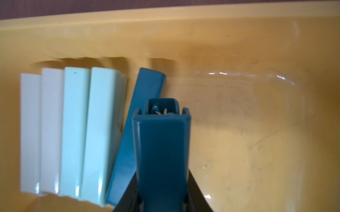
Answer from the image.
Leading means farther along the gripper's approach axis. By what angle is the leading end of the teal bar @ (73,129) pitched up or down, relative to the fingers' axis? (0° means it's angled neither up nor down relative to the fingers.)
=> Up by 66 deg
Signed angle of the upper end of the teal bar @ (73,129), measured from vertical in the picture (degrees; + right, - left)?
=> 3
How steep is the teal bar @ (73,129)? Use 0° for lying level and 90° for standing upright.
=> 0 deg
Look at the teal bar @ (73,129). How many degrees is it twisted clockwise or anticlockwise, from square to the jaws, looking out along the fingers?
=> Clockwise by 6 deg
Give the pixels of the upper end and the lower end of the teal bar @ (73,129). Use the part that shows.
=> (77,67) and (69,201)
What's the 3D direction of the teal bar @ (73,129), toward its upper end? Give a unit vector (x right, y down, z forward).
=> x=0.10, y=-0.99, z=-0.06
